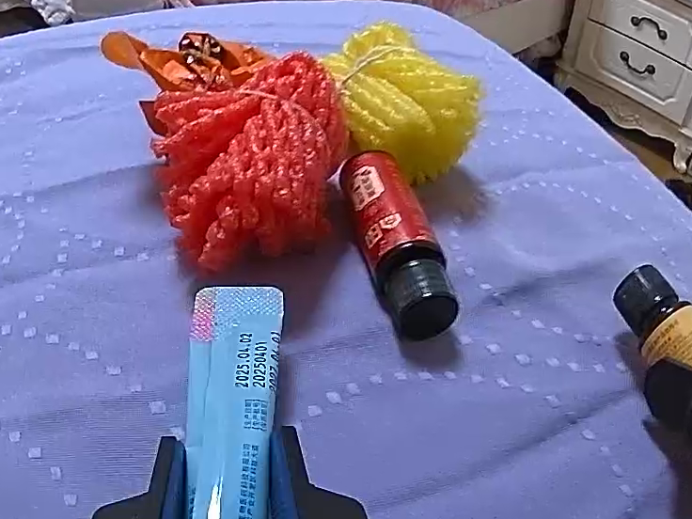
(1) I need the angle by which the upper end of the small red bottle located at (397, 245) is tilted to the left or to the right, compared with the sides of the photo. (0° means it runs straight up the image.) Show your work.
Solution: Ends: upper (360, 154); lower (432, 337)
Result: 22 deg left
